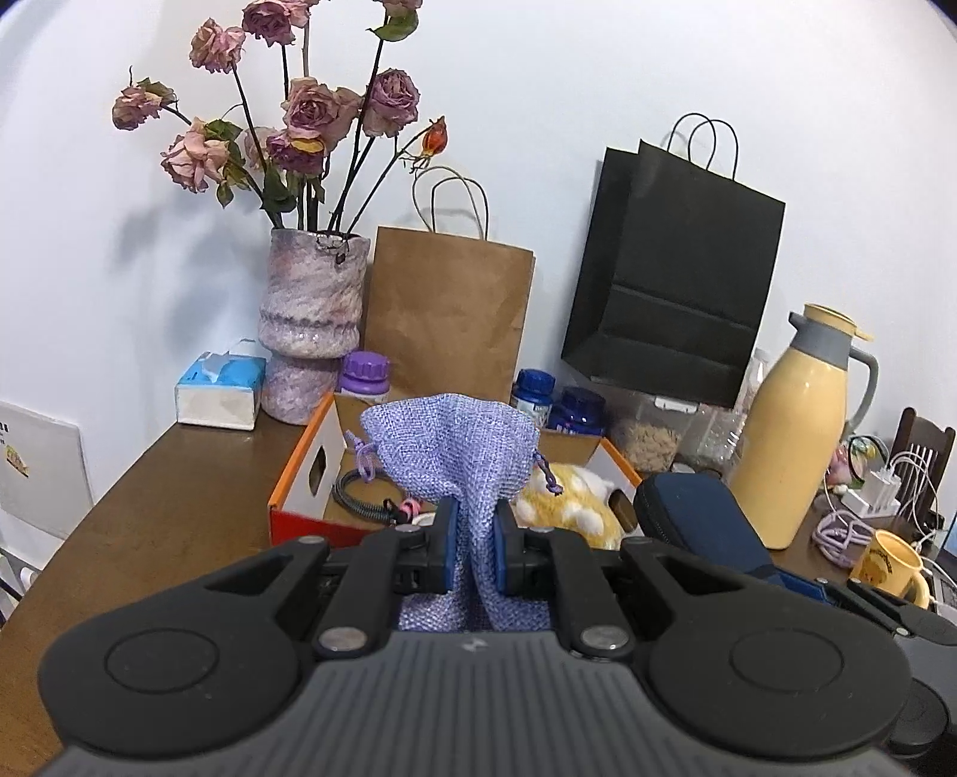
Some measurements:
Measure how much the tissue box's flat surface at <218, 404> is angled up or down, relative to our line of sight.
21° down
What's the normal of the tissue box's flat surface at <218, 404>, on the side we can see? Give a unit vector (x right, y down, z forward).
(0.33, 0.33, -0.89)
